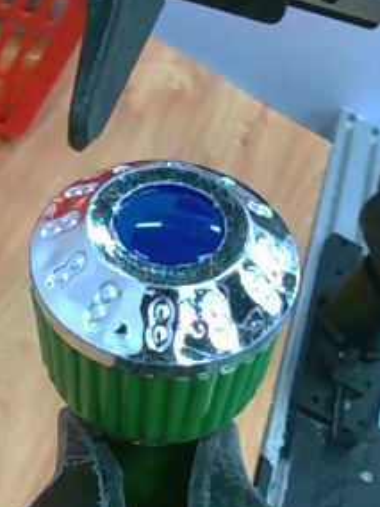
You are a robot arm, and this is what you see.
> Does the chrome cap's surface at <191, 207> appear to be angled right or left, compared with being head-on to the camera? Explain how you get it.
Normal (right, down, forward): [0.13, -0.54, -0.83]
Result: Right.
